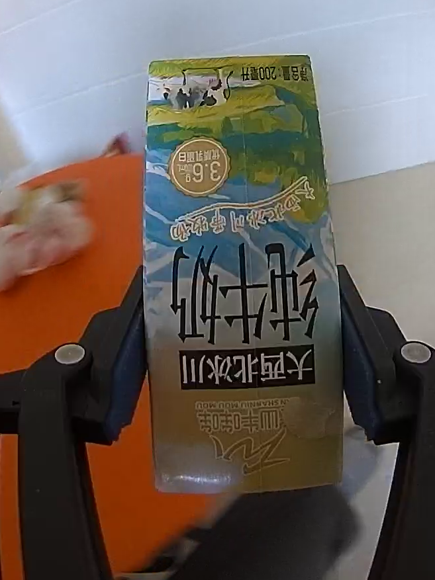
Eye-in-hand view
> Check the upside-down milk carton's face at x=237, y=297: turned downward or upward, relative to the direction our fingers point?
Up
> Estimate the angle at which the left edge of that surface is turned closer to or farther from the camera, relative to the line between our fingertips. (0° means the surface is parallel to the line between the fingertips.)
2 deg farther
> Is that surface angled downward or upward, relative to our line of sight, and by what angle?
0 deg
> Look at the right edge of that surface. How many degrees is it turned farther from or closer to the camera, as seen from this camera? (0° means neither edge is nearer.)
2 deg closer
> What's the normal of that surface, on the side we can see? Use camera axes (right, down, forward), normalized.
x=-0.07, y=-0.02, z=-1.00
